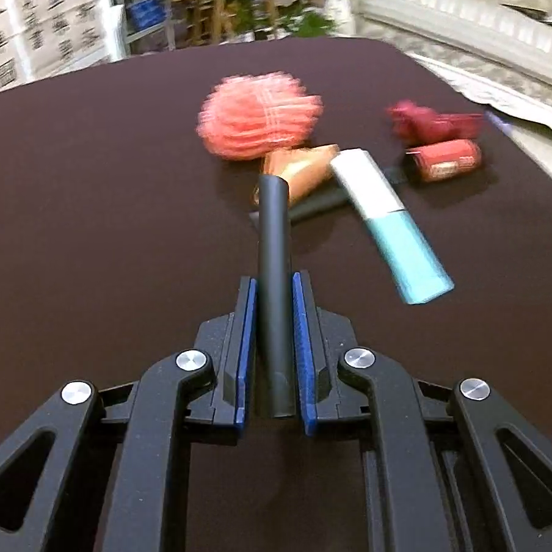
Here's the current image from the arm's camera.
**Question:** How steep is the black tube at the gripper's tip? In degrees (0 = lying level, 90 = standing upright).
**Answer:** 3°

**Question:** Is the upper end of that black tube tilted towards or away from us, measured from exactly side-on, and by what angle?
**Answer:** Away from us by 32°

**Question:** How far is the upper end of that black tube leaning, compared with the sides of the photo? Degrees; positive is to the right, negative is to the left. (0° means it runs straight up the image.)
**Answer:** -1

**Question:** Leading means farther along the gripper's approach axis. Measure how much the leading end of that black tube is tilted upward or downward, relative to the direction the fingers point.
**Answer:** Upward by 31°

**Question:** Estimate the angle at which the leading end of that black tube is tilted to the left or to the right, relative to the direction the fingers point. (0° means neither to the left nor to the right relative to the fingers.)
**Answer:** 0°

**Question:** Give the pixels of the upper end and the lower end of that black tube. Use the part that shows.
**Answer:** column 274, row 174 and column 276, row 417

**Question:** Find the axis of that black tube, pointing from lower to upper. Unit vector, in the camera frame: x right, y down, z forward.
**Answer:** (-0.01, -0.85, 0.52)

